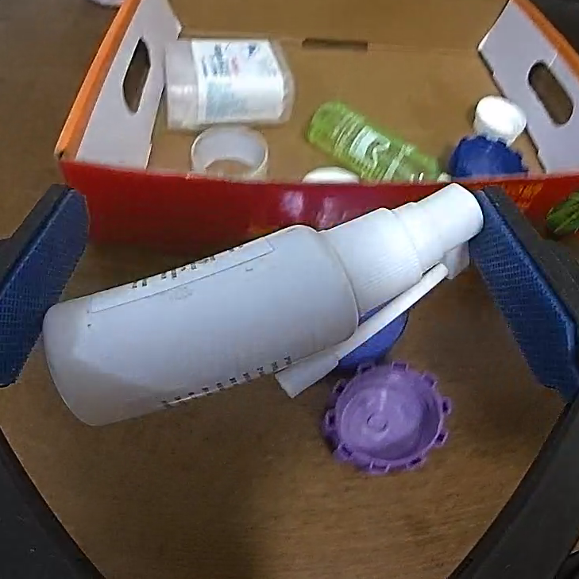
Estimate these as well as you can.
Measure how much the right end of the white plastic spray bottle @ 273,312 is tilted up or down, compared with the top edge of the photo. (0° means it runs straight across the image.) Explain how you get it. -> Ends: right 481,208; left 52,381
Result: 22° up.
